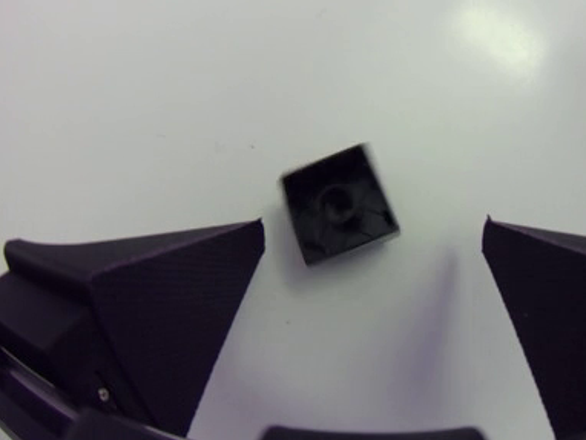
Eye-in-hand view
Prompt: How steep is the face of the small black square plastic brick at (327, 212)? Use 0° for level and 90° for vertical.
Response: 1°

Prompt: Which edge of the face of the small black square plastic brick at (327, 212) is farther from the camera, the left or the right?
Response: left

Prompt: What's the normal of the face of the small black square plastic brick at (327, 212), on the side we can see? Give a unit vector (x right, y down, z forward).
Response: (-0.26, 0.03, -0.97)

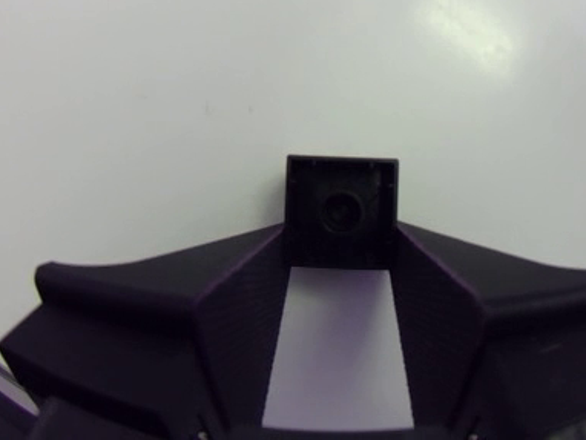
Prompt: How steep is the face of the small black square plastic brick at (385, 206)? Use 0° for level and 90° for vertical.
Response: 5°

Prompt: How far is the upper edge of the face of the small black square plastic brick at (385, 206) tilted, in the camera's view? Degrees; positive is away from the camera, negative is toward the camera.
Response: -8

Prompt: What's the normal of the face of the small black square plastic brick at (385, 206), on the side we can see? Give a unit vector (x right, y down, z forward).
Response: (-0.13, 0.18, -0.97)

